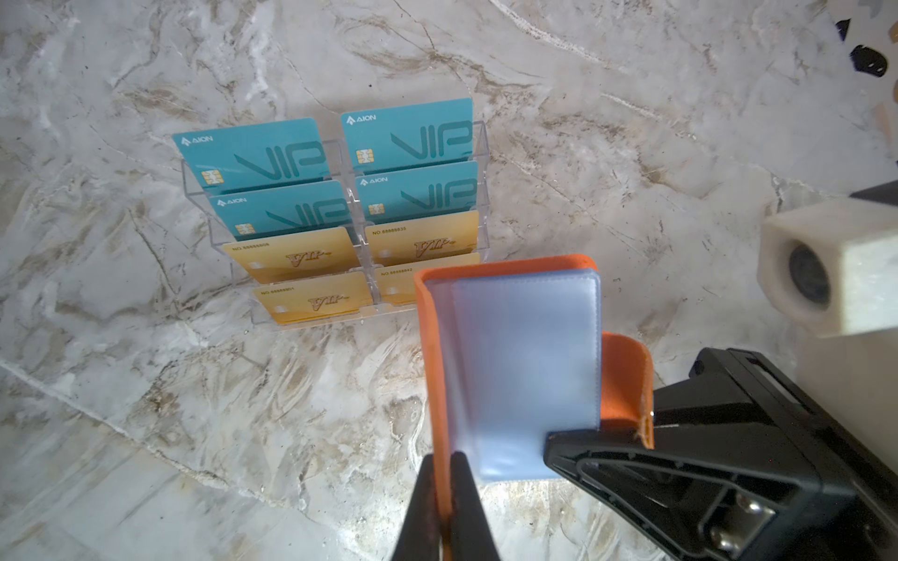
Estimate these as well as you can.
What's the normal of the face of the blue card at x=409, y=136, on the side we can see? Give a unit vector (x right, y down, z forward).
(0.17, 0.64, -0.75)
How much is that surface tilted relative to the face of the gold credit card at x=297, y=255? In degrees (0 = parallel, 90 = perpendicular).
19 degrees
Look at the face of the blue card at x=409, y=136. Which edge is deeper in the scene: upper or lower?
Lower
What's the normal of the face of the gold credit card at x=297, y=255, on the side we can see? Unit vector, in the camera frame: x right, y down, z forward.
(0.17, 0.85, -0.50)
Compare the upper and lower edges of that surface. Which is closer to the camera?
Upper
